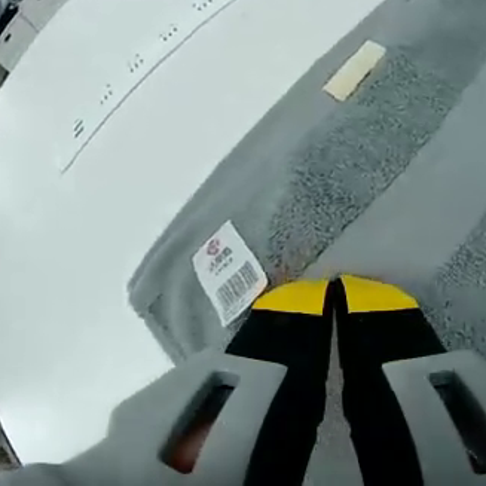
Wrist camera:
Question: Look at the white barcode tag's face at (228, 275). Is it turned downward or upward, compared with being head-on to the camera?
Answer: Upward

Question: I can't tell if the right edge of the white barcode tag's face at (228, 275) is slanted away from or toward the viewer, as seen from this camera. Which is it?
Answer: Toward the viewer

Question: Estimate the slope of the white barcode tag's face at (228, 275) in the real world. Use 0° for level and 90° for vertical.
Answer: 4 degrees

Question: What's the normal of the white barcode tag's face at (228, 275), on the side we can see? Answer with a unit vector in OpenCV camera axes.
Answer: (-0.48, -0.24, -0.85)

